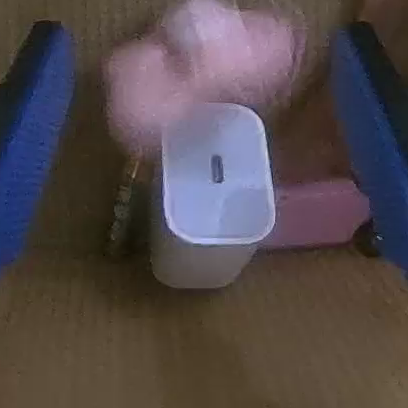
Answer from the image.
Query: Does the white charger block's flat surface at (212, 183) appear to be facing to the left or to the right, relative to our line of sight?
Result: right
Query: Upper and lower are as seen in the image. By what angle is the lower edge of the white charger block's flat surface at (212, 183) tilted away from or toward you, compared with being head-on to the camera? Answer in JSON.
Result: {"direction": "toward", "degrees": 24}
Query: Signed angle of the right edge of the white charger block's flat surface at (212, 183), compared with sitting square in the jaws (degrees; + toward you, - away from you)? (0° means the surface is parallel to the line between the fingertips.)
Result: -7
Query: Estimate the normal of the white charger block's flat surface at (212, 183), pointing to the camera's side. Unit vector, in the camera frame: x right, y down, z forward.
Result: [0.13, -0.37, -0.92]
